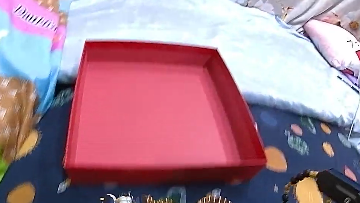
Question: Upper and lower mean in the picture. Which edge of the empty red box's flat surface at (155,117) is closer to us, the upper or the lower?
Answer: The lower edge.

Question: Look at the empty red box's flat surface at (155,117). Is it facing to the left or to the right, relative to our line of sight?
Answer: To the right.

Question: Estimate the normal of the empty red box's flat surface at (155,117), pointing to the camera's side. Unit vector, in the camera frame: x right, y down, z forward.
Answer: x=0.23, y=-0.69, z=-0.68

